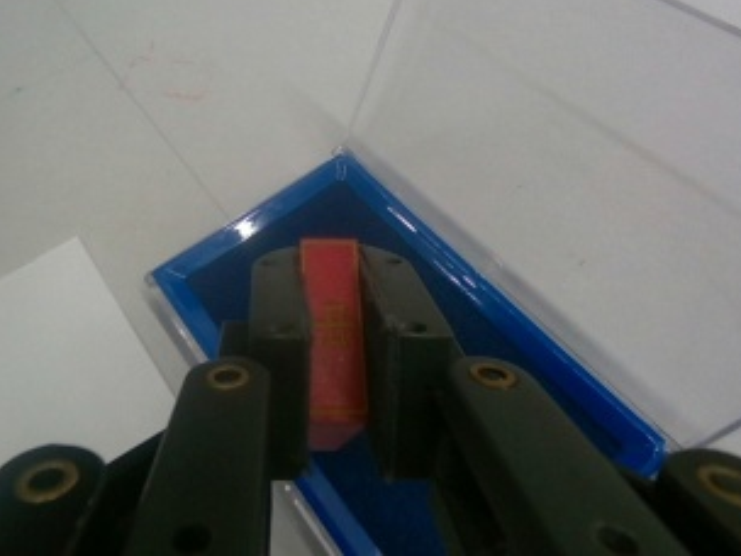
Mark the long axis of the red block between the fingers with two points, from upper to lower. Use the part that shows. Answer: [334, 239] and [340, 450]
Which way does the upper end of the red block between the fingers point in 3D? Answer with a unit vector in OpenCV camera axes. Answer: (-0.06, -0.88, 0.47)
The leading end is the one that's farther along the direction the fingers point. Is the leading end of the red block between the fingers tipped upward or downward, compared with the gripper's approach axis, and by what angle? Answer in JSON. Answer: {"direction": "up", "degrees": 42}
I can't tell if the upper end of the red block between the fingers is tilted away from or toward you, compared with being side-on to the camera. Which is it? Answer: away
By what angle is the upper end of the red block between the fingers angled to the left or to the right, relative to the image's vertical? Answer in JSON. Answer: {"direction": "left", "degrees": 2}
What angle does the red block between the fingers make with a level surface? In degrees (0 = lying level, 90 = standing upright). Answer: 1°
